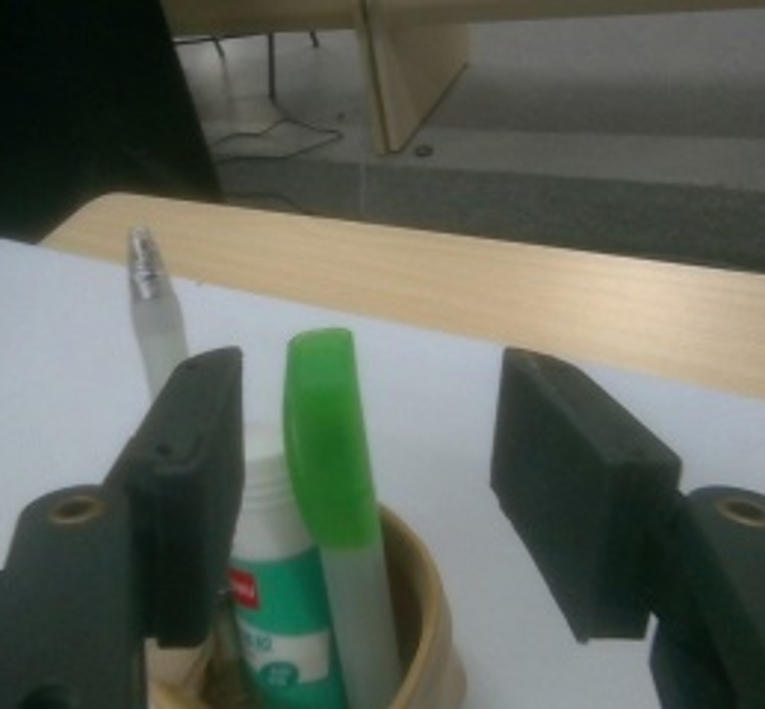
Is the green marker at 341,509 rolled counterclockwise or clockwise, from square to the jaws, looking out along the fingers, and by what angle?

11 degrees CCW

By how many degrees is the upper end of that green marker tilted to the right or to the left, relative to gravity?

8 degrees right

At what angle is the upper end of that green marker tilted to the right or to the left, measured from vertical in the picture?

11 degrees left

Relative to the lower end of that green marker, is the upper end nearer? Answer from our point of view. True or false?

true

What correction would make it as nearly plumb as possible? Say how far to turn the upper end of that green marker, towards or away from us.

turn it 21 degrees towards us

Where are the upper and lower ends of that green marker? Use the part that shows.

307,333 and 380,707

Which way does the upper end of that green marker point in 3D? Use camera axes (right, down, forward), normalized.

(-0.14, -0.91, -0.40)

